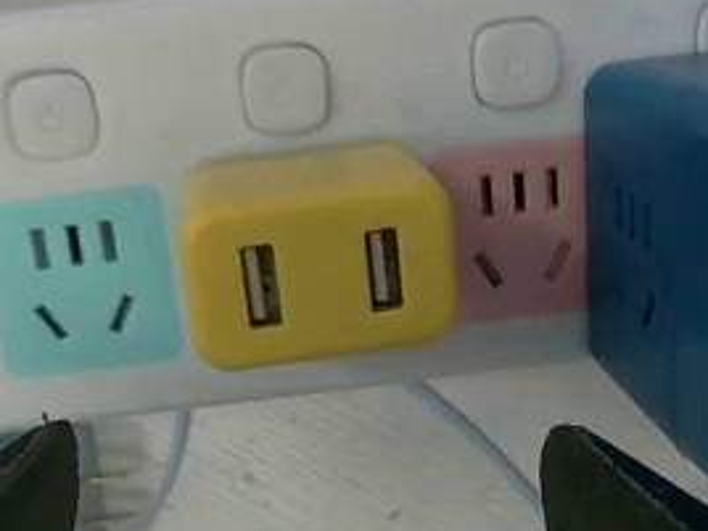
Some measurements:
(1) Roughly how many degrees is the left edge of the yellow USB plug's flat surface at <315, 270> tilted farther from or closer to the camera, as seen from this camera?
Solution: 2° closer to the camera.
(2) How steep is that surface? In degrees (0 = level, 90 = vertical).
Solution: 27°.
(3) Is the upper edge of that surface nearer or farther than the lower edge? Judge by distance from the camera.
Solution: Nearer.
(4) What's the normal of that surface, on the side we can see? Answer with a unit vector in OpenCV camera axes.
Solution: [0.07, 0.23, -0.97]
